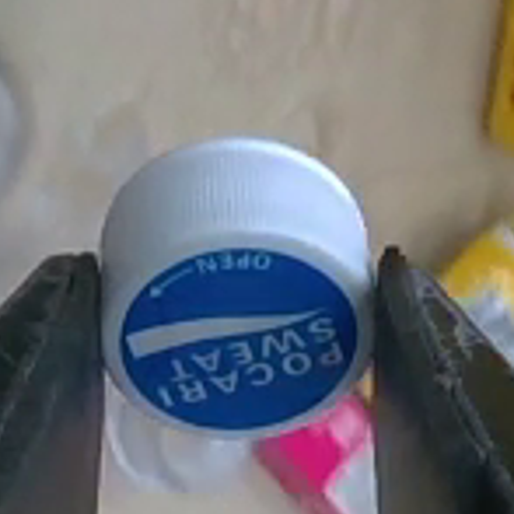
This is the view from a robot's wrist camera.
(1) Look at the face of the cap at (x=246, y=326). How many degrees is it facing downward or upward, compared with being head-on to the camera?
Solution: Down by 40 deg
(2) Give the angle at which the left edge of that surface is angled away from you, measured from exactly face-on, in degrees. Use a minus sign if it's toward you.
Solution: -5
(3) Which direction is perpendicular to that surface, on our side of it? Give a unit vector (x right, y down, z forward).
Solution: (0.07, 0.61, -0.79)
